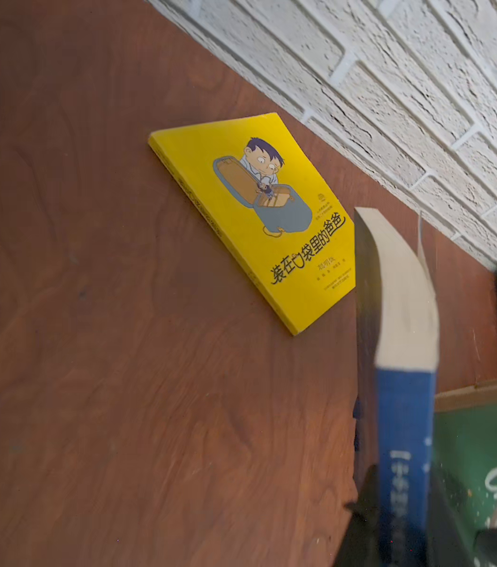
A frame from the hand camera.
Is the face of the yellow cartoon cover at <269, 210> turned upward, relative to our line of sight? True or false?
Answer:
true
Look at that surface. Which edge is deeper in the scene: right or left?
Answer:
the right edge
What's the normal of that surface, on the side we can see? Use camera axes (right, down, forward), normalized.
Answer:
(0.31, -0.35, -0.89)
